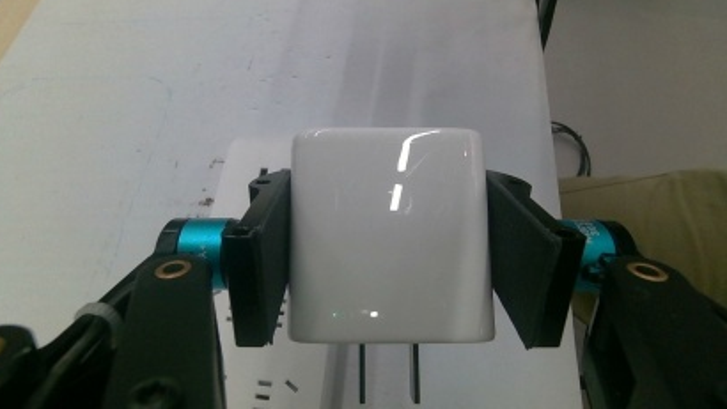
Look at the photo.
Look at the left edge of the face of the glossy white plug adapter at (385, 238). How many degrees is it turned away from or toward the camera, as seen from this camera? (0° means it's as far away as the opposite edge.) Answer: toward the camera by 4°
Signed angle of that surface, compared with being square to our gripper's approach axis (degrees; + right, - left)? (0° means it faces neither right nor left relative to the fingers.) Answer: -1
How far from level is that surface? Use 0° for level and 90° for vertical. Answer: 16°
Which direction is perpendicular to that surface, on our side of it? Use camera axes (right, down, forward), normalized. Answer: (0.02, -0.15, -0.99)
